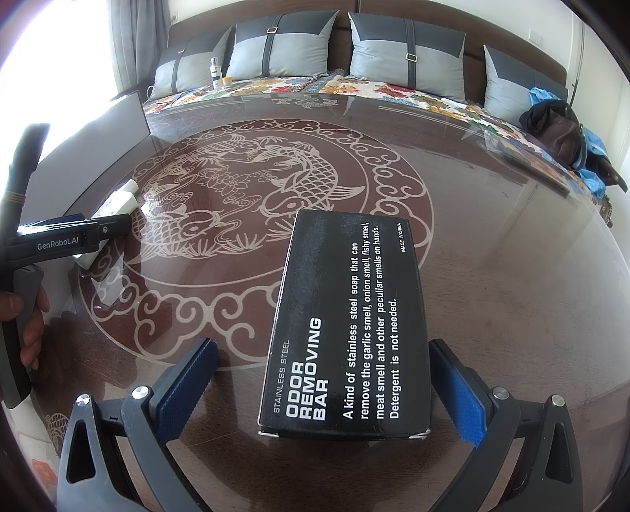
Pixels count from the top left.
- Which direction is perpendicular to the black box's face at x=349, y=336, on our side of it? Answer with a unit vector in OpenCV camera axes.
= x=0.00, y=-0.67, z=-0.74
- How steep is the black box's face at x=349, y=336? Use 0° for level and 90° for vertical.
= 3 deg
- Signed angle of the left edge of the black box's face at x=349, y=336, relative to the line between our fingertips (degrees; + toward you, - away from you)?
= 1
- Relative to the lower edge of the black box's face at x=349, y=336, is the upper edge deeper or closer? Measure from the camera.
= Deeper
